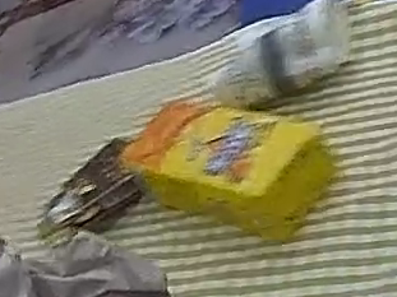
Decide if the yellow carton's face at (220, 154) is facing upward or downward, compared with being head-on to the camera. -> Up
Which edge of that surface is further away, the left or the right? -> Left
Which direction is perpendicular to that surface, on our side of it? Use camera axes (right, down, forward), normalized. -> [-0.51, -0.68, -0.52]
